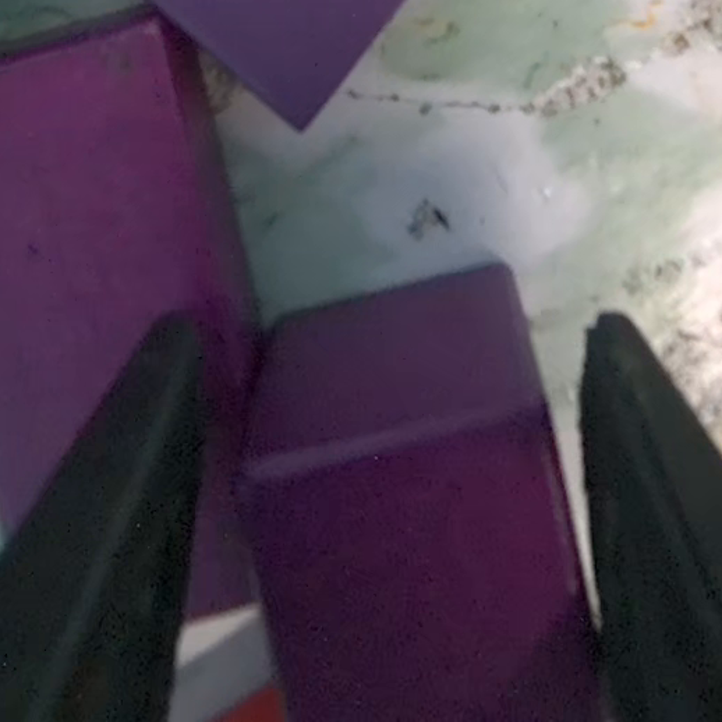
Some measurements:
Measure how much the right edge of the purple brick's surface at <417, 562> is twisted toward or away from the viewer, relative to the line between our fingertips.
Away by 1 degree.
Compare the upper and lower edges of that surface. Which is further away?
Lower.
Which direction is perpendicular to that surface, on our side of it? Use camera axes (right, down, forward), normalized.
(0.01, 0.38, -0.93)
